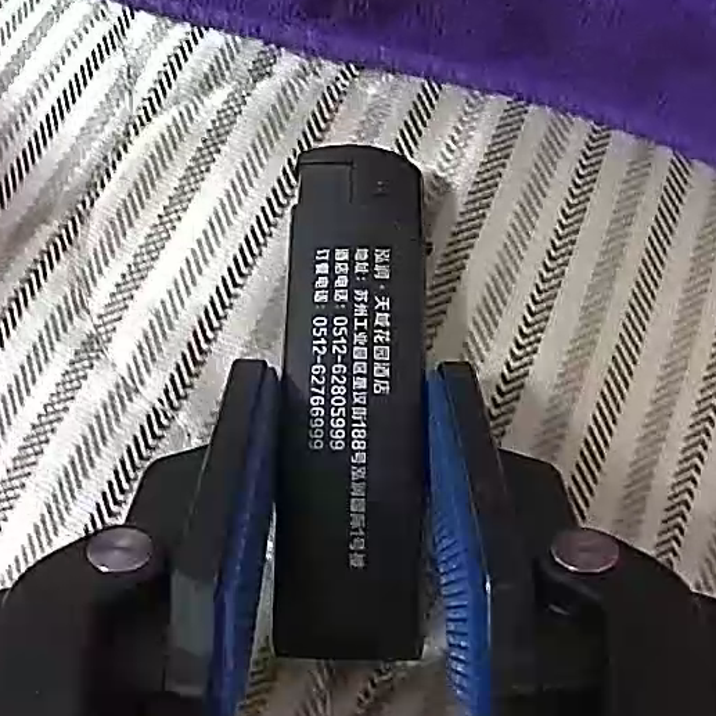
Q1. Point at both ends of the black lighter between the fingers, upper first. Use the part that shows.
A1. 364,147 and 342,659

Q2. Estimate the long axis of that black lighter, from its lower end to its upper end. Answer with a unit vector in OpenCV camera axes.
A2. [0.04, -0.97, 0.26]

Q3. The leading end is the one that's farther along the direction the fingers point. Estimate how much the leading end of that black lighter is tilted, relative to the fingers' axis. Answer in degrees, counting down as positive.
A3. -47

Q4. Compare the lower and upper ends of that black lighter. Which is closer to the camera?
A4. the lower end

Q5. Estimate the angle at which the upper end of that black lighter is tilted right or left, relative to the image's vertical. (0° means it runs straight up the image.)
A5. 2 degrees right

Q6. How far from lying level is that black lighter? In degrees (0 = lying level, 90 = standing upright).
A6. 3 degrees

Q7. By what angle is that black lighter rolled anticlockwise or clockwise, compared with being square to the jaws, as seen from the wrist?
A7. 3 degrees clockwise

